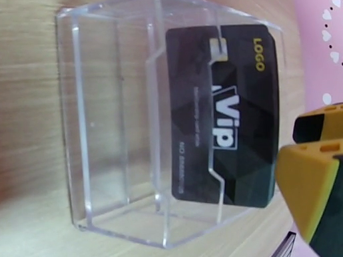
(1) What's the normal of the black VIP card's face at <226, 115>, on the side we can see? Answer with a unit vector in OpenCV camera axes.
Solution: x=-0.23, y=0.15, z=-0.96
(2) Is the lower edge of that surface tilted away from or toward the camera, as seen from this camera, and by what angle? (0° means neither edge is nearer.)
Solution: Away by 6 degrees
